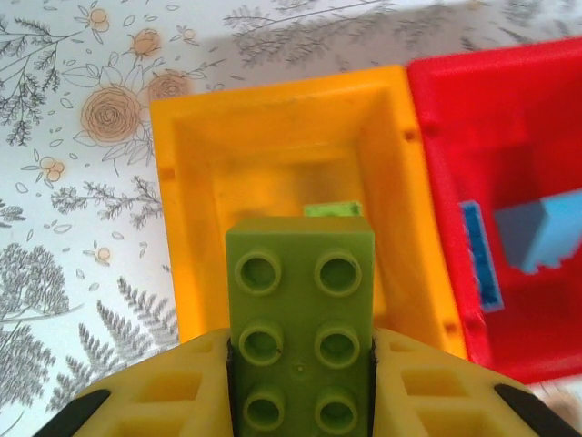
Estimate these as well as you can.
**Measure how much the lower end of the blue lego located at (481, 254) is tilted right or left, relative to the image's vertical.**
13 deg right.

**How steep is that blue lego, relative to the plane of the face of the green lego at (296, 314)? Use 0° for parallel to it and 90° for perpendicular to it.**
12 deg.

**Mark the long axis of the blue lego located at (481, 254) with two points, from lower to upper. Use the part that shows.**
(494, 310) and (468, 201)

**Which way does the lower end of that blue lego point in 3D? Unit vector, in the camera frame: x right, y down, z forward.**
x=0.19, y=0.98, z=-0.09

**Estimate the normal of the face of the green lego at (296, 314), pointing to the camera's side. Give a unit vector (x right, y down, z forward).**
x=-0.05, y=0.13, z=-0.99

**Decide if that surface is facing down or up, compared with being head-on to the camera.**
Down.

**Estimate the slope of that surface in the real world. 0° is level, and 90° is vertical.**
14 deg.

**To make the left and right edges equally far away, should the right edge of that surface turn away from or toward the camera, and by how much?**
Turn it 2 deg away from the camera.

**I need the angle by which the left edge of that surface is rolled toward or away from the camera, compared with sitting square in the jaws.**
2 deg away.

